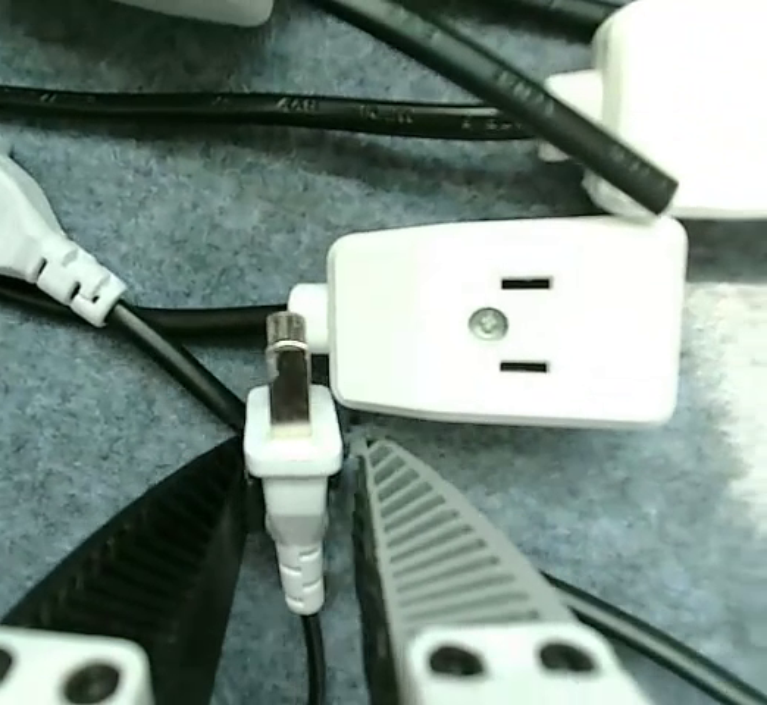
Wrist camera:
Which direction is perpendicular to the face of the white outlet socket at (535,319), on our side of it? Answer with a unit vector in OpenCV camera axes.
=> [-0.08, 0.15, -0.99]
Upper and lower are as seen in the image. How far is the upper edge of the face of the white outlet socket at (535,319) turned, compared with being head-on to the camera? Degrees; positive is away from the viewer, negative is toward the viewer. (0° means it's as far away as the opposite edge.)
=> -6
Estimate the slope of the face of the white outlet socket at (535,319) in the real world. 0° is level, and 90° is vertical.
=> 3°
